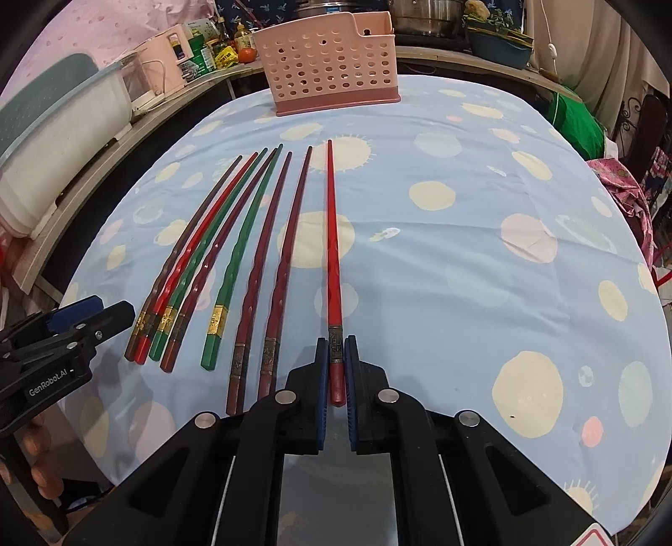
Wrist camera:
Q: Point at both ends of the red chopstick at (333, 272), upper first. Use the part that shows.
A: (329, 139) and (337, 406)
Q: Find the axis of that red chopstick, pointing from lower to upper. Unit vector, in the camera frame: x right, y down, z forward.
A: x=-0.03, y=-0.80, z=0.59
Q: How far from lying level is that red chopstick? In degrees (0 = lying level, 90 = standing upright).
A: 2°
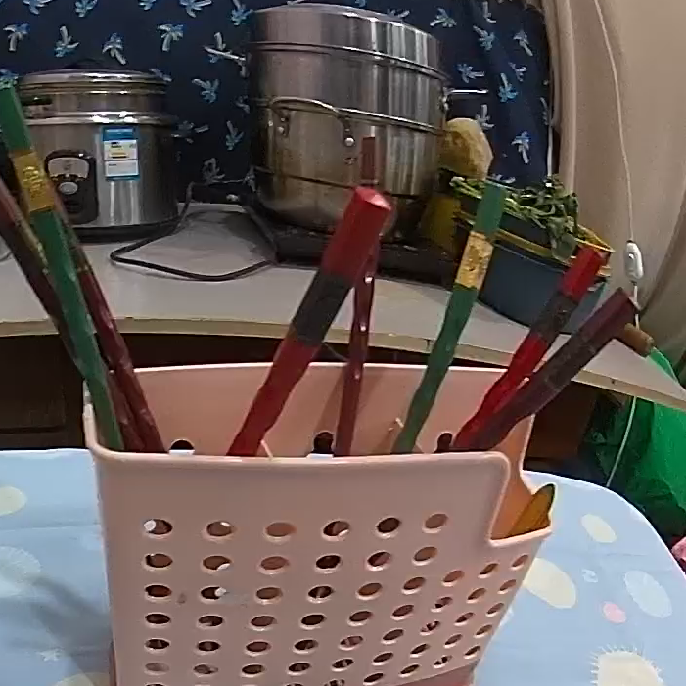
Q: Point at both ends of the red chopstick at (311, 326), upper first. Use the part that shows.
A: (378, 192) and (238, 459)
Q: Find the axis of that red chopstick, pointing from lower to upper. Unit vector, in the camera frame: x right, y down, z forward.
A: x=0.45, y=-0.72, z=-0.52
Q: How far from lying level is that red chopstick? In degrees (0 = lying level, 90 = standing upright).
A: 67°
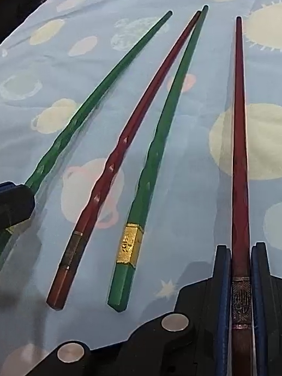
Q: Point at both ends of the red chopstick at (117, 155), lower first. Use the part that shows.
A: (52, 308) and (199, 11)
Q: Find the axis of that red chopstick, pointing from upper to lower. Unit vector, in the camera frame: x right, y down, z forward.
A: x=-0.36, y=0.85, z=-0.39
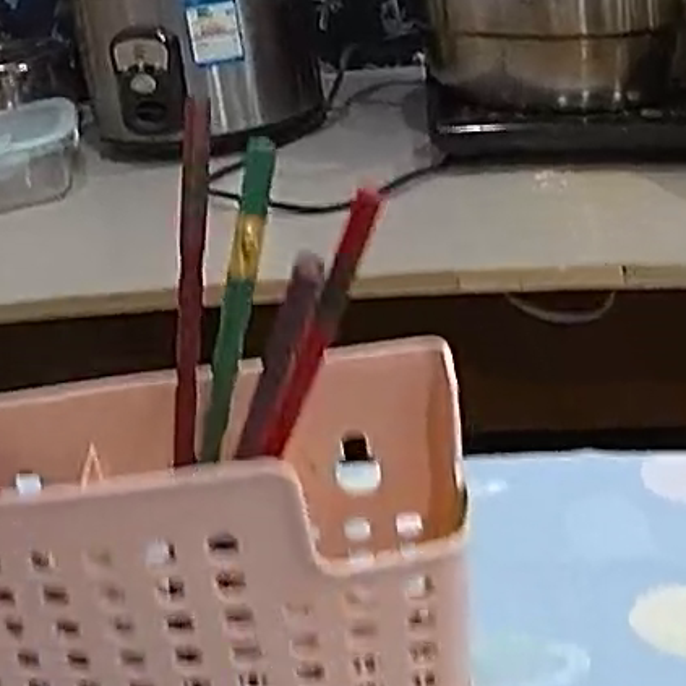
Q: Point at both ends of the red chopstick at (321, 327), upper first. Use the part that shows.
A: (374, 187) and (266, 466)
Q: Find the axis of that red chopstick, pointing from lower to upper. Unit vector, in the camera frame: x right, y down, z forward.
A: x=0.35, y=-0.87, z=-0.33
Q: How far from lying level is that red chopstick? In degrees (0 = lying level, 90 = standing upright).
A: 62°
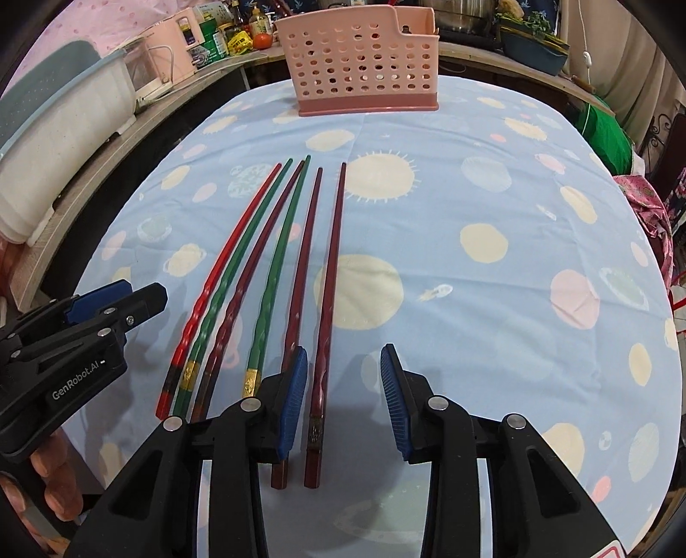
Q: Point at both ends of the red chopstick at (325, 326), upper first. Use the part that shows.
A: (344, 162) and (311, 488)
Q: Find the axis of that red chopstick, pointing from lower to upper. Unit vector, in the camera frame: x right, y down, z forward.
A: x=0.07, y=-0.85, z=0.52
